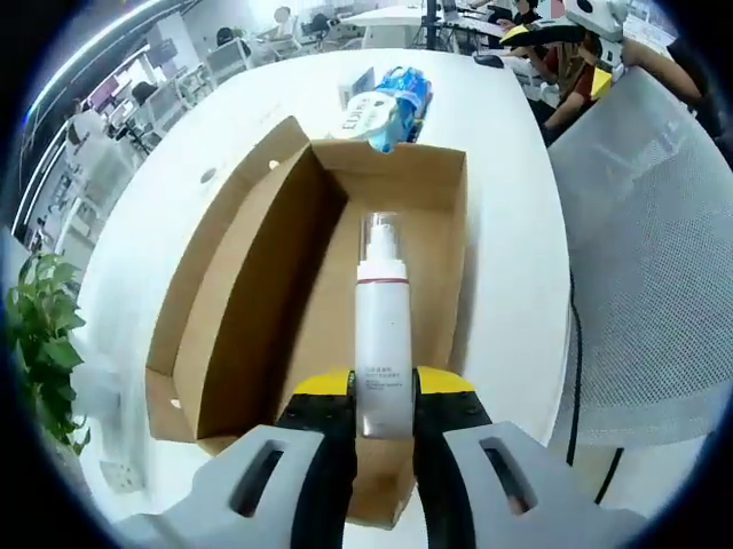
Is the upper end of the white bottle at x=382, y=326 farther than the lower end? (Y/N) Y
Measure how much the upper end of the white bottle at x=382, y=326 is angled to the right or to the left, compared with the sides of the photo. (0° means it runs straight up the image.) 1° to the left
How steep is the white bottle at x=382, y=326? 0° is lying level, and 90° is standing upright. 1°
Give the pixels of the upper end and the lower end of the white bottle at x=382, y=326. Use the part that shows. x=379, y=213 and x=385, y=438
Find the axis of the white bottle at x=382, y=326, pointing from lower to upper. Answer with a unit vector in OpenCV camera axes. x=0.00, y=-0.93, z=0.37
